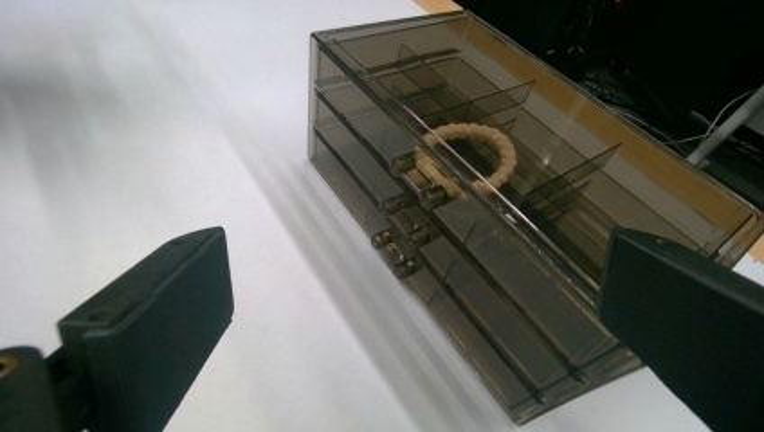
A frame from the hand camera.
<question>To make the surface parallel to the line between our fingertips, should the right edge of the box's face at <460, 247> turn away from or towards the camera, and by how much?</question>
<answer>turn it 54 degrees away from the camera</answer>
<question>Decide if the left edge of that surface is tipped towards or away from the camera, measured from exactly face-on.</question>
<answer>away from the camera</answer>
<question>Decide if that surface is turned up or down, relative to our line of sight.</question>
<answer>down</answer>
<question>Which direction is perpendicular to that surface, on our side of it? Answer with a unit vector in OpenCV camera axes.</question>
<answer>[-0.80, 0.34, -0.49]</answer>
